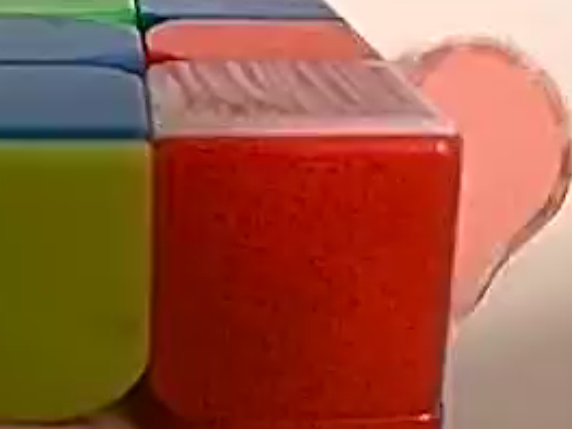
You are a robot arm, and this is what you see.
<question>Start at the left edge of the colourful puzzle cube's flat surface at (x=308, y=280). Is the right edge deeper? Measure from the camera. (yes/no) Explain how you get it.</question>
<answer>Normal (right, down, forward): (0.18, 0.32, -0.93)
Result: yes</answer>
